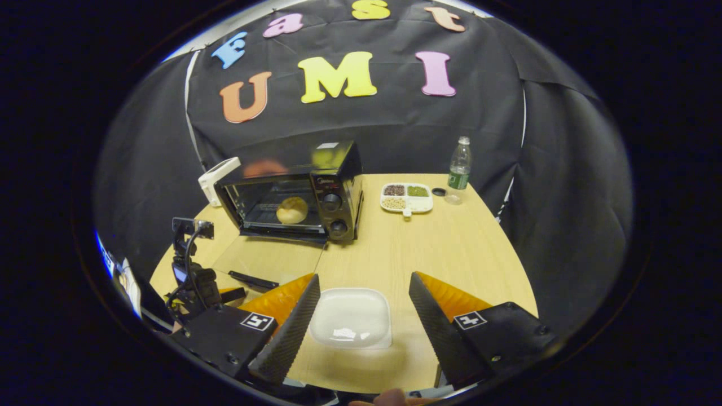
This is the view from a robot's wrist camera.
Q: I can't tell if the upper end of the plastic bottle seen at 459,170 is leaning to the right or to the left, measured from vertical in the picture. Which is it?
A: To the right.
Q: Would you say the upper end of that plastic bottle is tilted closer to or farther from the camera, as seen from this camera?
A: Closer to the camera.
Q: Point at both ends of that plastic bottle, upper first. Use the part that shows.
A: 463,136 and 453,204
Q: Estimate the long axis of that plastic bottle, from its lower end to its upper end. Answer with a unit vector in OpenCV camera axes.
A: [0.00, -0.91, -0.41]
